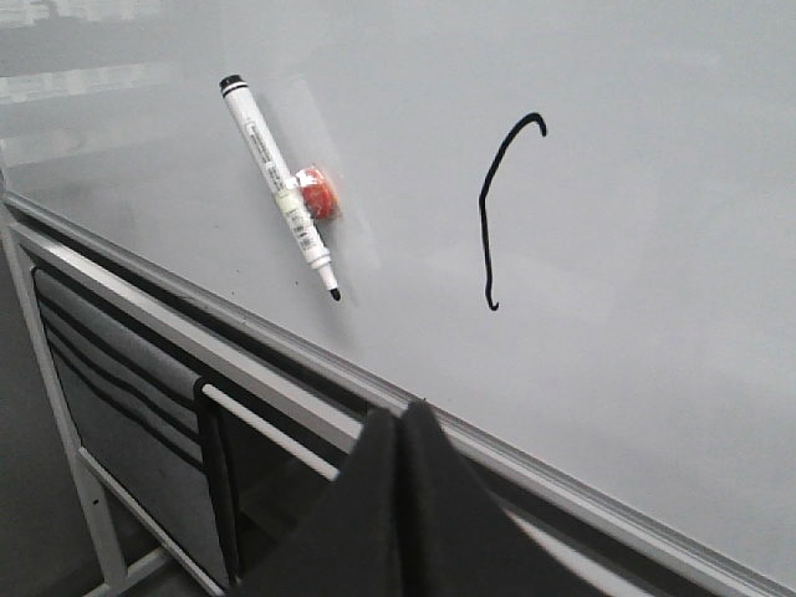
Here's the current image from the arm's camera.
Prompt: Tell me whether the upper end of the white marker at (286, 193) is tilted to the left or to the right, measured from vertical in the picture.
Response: left

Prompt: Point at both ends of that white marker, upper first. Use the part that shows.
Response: (227, 77) and (339, 300)

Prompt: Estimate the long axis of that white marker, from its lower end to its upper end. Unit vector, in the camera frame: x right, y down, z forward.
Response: x=-0.45, y=-0.89, z=-0.02

